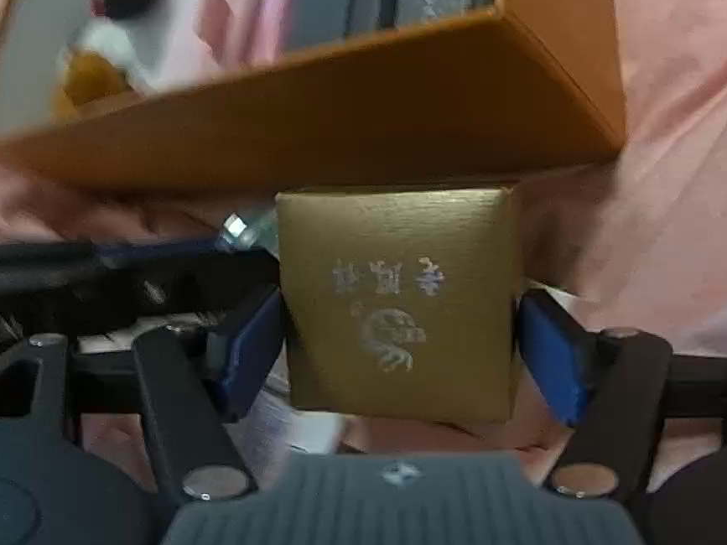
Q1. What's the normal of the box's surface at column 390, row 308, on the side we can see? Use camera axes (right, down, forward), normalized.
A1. [-0.35, 0.13, -0.93]

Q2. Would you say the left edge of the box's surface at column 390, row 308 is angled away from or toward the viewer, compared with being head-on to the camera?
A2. away from the viewer

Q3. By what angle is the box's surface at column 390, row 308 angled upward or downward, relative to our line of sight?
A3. downward by 11 deg

